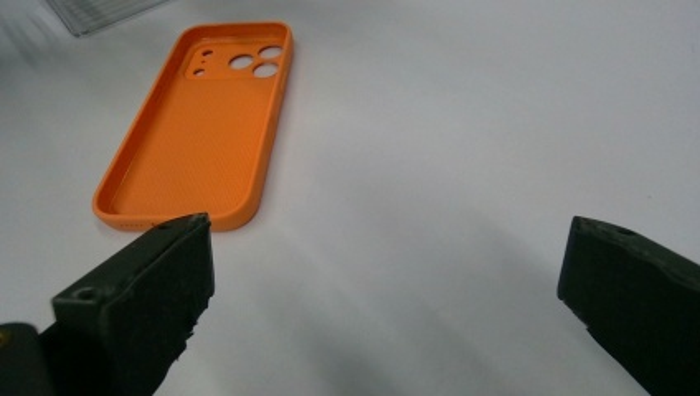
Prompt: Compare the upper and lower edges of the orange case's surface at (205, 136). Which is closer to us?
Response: lower

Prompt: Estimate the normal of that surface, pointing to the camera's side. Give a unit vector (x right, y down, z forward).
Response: (-0.07, -0.58, -0.81)

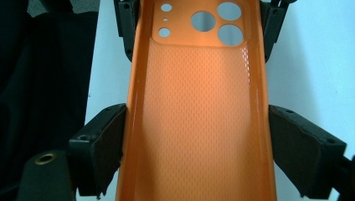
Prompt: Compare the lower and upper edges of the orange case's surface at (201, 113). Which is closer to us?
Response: lower

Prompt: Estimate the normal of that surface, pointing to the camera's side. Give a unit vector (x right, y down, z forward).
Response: (-0.01, -0.27, -0.96)

